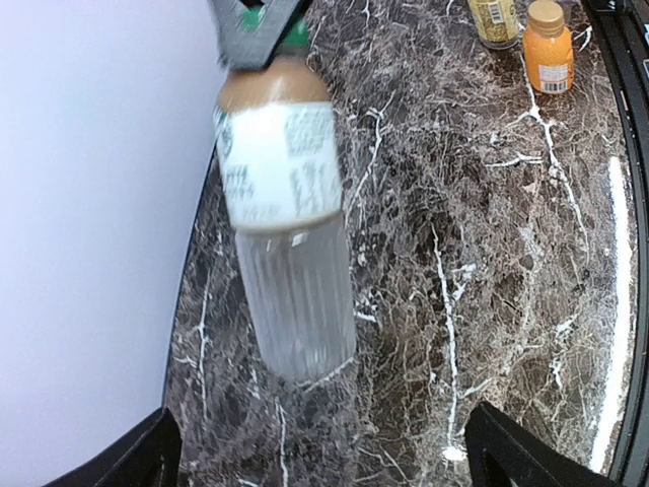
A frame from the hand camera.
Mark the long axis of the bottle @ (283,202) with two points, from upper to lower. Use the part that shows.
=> (259,23) and (313,379)
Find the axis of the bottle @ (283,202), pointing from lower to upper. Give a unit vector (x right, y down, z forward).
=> (-0.11, -0.93, -0.36)
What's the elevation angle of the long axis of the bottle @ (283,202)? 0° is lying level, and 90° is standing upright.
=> 36 deg
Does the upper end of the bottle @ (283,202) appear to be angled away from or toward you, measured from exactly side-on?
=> toward
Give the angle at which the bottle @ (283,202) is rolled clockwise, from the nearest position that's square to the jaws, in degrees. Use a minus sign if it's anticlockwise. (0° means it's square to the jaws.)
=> -6
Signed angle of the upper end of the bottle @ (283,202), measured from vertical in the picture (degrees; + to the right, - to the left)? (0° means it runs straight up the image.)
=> -9
